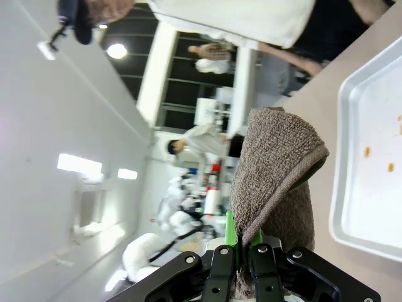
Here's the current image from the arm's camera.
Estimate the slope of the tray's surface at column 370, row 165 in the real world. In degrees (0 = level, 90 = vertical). 0°
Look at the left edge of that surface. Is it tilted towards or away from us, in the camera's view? Away
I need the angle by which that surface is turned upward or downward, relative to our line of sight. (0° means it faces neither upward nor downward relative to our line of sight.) Up by 12°
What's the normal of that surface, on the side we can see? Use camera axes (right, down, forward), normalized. [-0.99, -0.16, -0.03]
